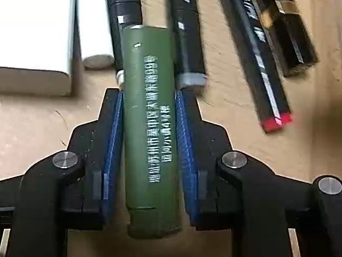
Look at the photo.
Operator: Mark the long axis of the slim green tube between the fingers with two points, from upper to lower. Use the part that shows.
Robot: (146, 24) and (154, 238)
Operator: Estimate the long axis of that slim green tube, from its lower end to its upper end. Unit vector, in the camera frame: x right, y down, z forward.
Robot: (-0.06, -0.99, 0.15)
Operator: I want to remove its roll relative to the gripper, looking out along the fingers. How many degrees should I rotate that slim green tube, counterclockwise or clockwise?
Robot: turn it CW by 2 degrees
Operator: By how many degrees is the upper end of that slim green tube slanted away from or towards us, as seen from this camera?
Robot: away by 9 degrees
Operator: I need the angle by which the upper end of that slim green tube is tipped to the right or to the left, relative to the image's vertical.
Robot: left by 2 degrees
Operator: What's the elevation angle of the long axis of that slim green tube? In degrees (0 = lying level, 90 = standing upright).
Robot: 4 degrees
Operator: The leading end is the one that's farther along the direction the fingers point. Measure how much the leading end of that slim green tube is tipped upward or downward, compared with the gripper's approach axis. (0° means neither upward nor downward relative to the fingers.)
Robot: up by 46 degrees
